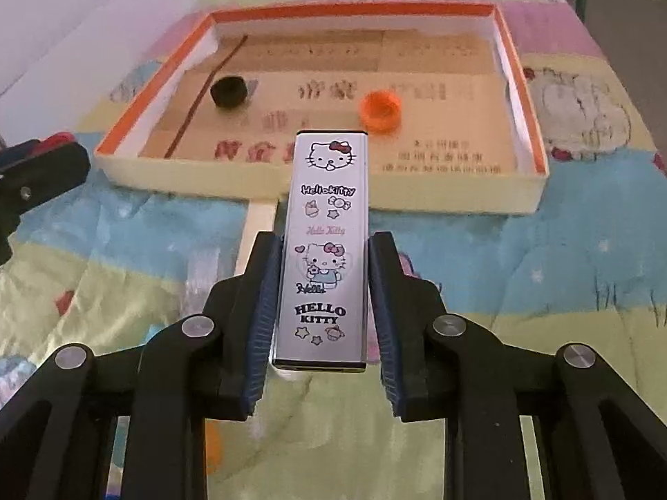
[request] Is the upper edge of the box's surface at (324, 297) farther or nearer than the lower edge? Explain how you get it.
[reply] Normal (right, down, forward): (0.01, -0.35, -0.94)
Result: Farther.
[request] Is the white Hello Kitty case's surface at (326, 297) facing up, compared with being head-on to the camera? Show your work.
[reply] Normal (right, down, forward): (0.01, -0.35, -0.94)
Result: Yes.
